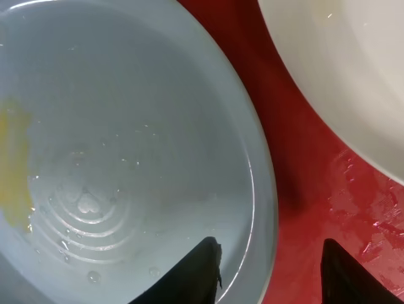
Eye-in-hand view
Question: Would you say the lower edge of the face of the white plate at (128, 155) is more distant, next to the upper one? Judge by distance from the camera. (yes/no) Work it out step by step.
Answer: Normal (right, down, forward): (-0.42, 0.20, -0.89)
Result: Yes

